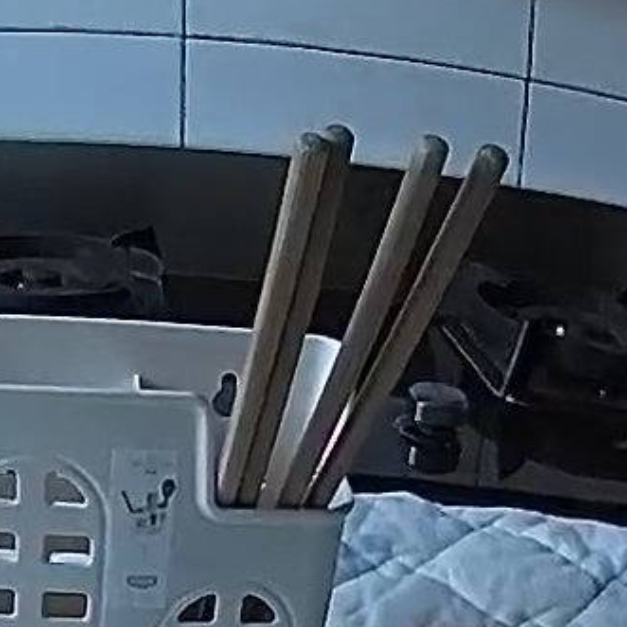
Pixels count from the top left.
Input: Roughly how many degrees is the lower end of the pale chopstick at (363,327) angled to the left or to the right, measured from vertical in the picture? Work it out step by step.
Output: Ends: lower (278,515); upper (441,138)
Result: 23° left.
